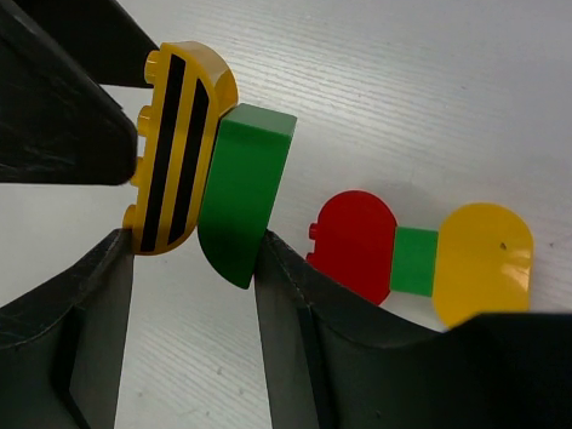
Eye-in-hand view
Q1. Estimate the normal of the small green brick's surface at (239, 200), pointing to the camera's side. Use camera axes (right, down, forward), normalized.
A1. x=-0.01, y=0.38, z=-0.93

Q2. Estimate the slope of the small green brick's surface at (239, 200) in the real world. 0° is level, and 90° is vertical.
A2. 30 degrees

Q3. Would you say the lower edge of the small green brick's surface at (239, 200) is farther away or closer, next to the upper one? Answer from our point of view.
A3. farther away

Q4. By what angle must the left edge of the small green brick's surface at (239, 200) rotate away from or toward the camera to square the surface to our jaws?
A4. turn it 10 degrees toward the camera

